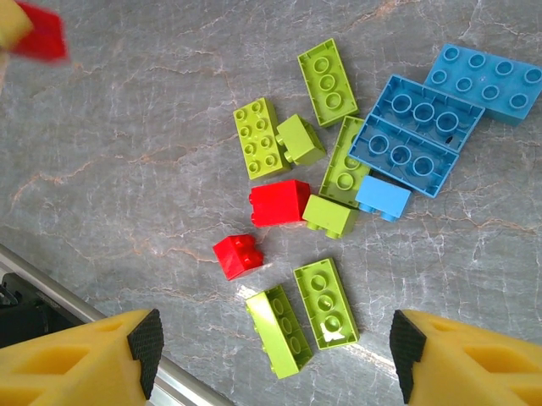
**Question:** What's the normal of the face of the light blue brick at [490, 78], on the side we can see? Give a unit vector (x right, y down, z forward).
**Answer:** (-0.46, -0.04, -0.89)

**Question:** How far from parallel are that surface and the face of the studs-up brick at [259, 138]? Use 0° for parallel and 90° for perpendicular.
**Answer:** 1°.

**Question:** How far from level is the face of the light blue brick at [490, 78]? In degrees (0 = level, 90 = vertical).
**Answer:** 1°.

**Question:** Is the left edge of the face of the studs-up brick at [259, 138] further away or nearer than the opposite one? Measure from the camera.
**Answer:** Further away.

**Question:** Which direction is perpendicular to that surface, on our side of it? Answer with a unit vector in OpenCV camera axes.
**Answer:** (-0.45, -0.05, -0.89)

